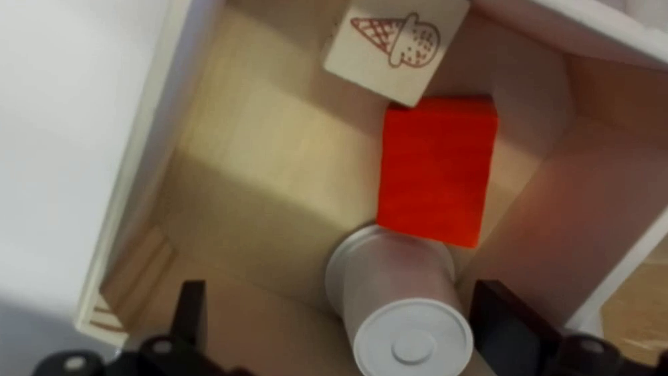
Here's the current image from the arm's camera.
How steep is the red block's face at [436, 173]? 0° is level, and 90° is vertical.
6°
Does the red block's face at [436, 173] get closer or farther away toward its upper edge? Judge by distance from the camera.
Closer
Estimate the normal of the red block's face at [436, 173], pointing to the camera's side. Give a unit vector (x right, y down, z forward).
[-0.04, 0.32, -0.95]
